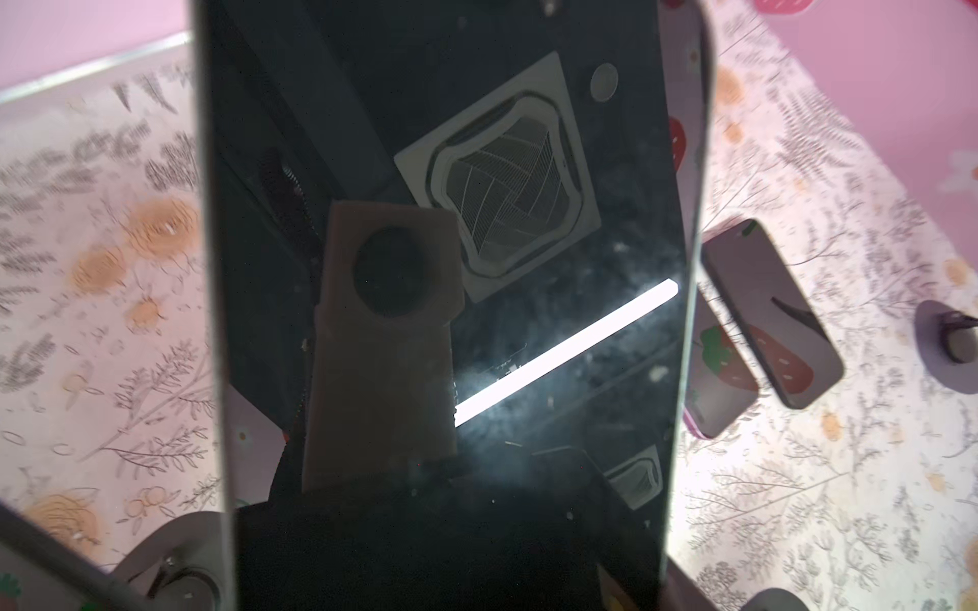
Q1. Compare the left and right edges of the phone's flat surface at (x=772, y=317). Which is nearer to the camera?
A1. Left.

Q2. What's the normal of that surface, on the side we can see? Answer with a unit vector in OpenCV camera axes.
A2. (0.20, -0.23, -0.95)

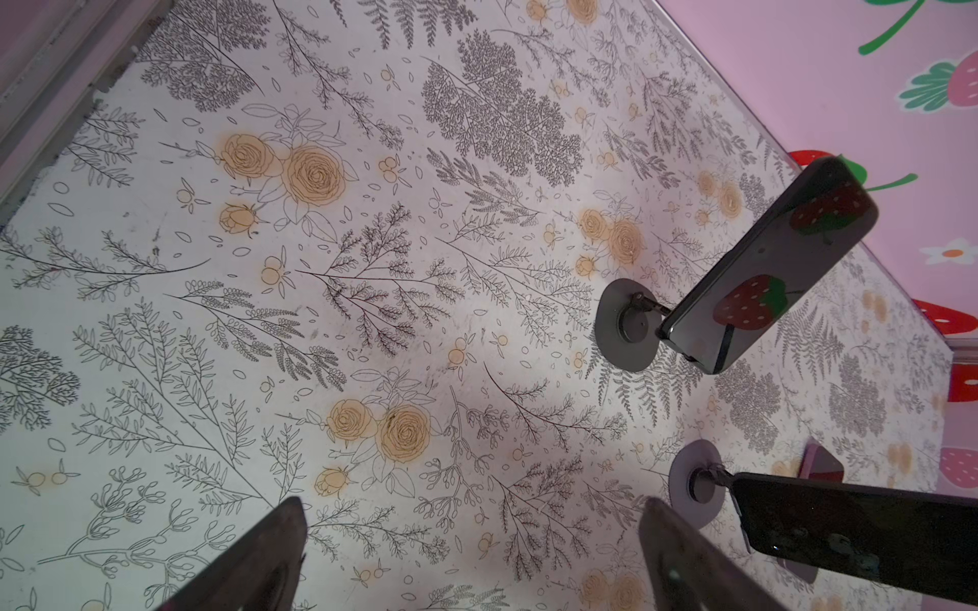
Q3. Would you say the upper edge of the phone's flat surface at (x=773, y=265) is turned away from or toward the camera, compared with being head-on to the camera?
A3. Toward.

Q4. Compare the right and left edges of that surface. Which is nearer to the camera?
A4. Left.

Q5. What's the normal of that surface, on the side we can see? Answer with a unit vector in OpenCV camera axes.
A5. (0.10, 0.37, -0.92)

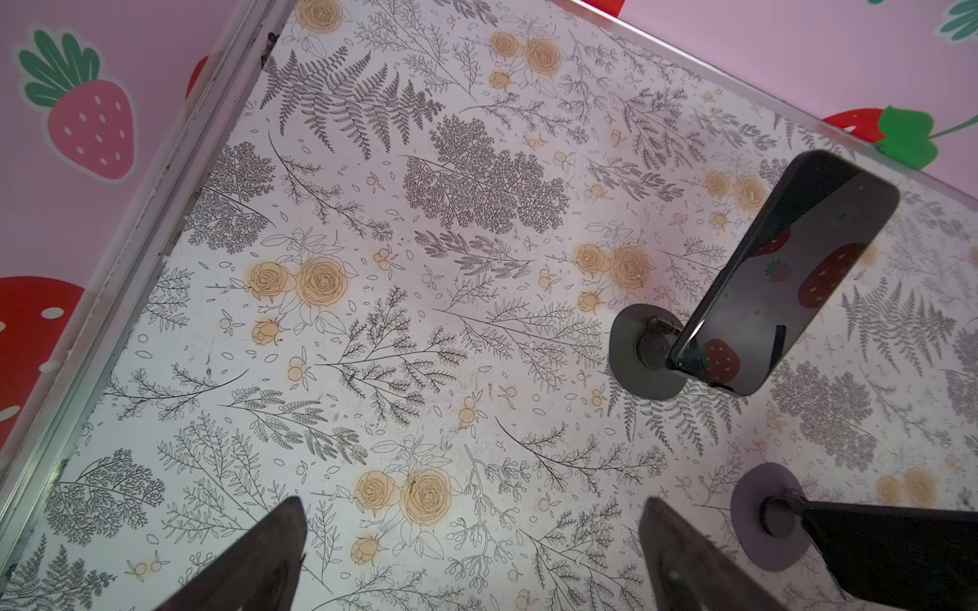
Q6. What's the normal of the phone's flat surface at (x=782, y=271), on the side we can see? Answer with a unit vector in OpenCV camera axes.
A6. (-0.02, 0.32, -0.95)

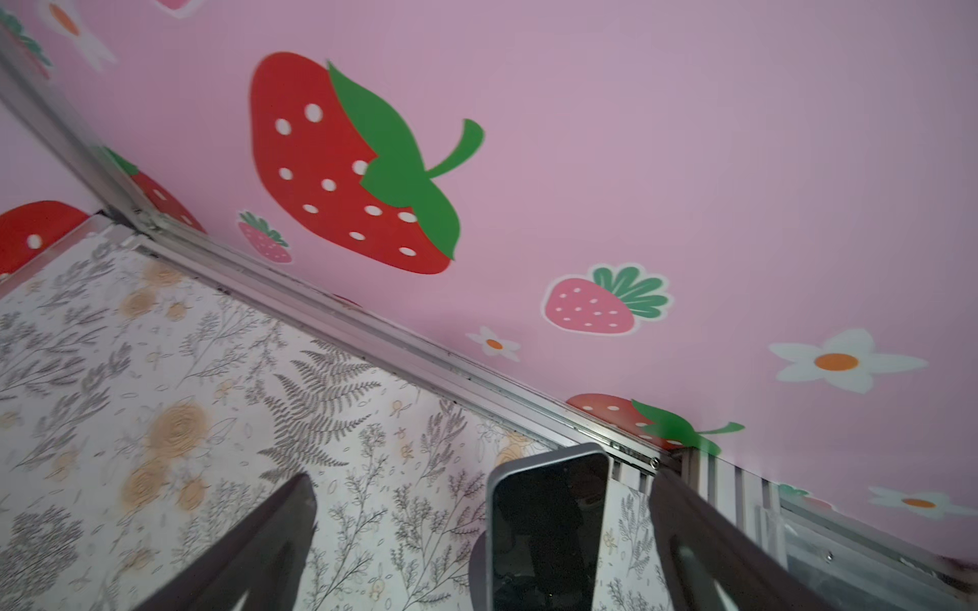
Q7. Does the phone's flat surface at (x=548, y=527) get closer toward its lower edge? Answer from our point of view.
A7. No.

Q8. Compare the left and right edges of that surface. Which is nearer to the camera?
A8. Left.

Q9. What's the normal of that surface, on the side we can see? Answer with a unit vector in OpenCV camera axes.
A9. (0.29, 0.30, -0.91)

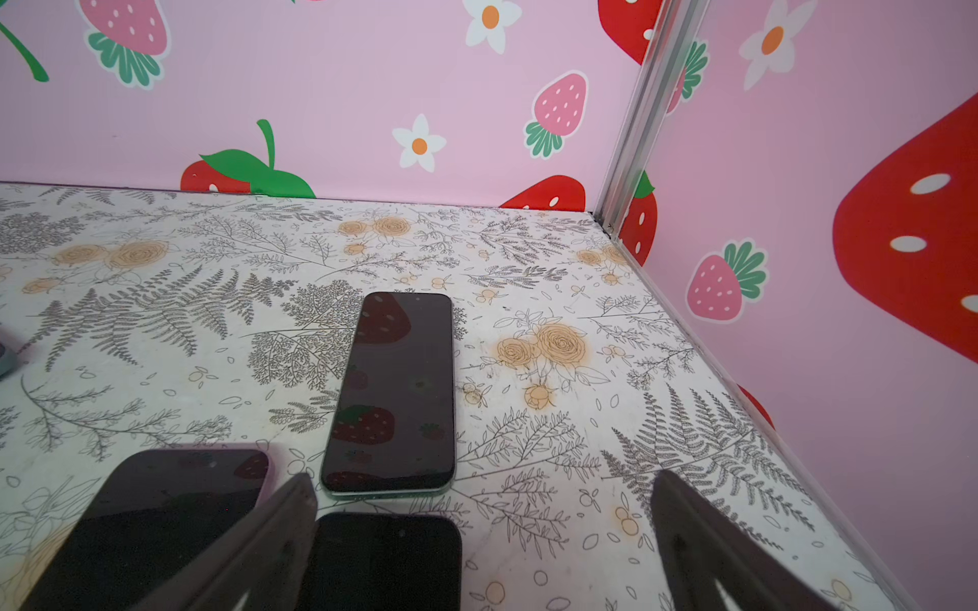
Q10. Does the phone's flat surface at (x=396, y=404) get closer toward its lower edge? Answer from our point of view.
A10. Yes.

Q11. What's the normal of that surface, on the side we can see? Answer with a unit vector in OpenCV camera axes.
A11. (0.14, -0.74, -0.66)

